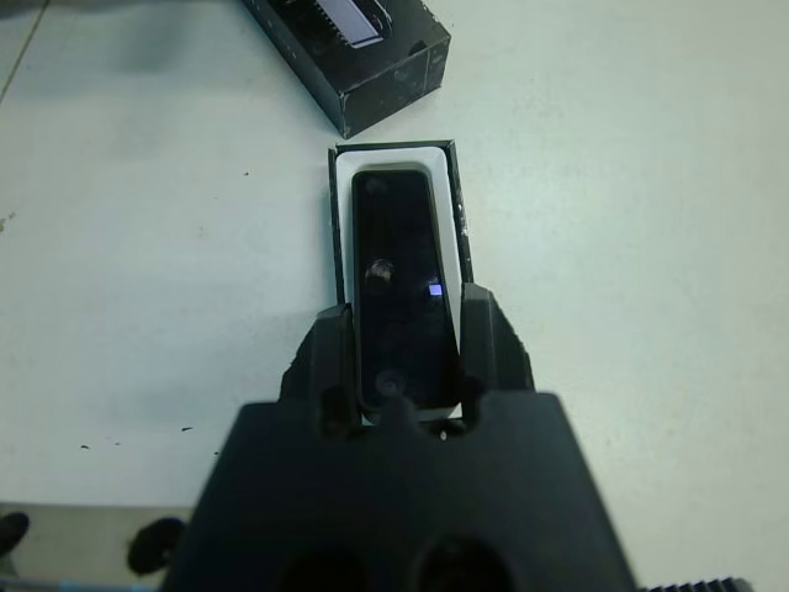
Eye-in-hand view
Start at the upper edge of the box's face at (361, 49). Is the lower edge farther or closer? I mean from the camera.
Closer

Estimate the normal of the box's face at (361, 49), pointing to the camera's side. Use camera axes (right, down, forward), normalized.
(-0.01, -0.23, -0.97)

